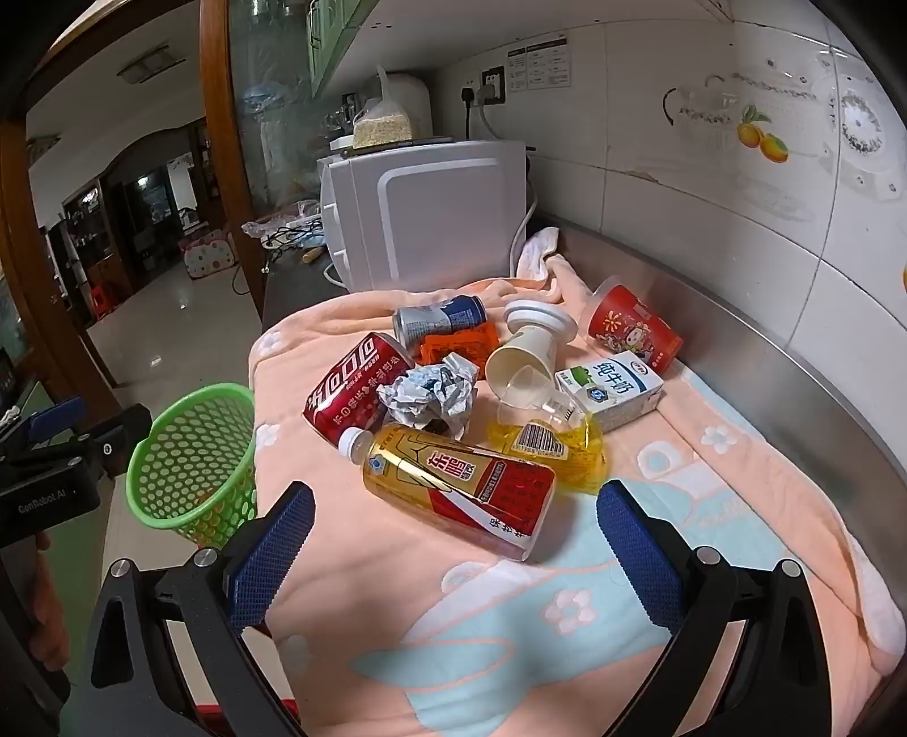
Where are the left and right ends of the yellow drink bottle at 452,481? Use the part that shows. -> 358,444 and 547,514
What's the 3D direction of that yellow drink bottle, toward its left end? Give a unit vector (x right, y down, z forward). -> x=-0.88, y=-0.21, z=0.42
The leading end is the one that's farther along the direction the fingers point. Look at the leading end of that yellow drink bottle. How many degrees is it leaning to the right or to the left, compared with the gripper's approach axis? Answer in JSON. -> {"direction": "left", "degrees": 63}
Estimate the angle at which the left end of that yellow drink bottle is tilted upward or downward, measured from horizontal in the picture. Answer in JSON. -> {"direction": "up", "degrees": 20}
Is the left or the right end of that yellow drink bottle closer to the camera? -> Right
